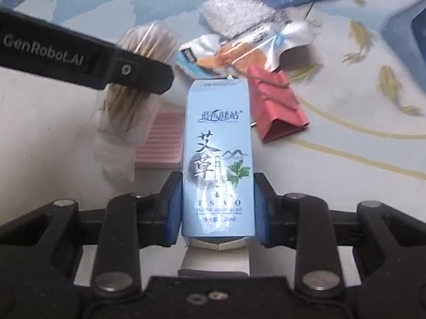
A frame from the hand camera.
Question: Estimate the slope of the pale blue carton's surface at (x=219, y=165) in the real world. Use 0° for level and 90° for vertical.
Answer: 9°

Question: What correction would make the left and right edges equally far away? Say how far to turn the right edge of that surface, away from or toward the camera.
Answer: turn it 5° away from the camera

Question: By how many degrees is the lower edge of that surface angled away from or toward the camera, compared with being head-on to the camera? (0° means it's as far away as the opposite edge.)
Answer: 22° toward the camera

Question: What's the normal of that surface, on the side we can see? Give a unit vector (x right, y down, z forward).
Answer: x=-0.09, y=-0.38, z=-0.92

